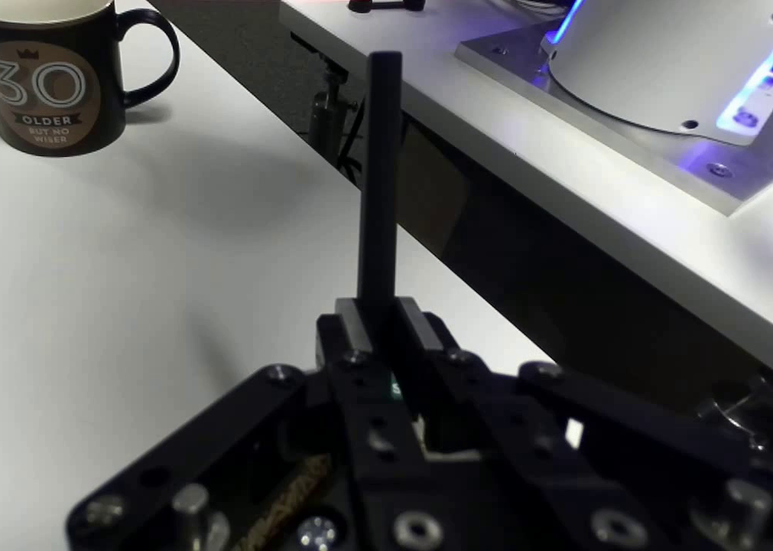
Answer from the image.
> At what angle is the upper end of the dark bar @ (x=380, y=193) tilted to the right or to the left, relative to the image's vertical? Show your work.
Ends: upper (x=384, y=51); lower (x=375, y=324)
Result: 2° right
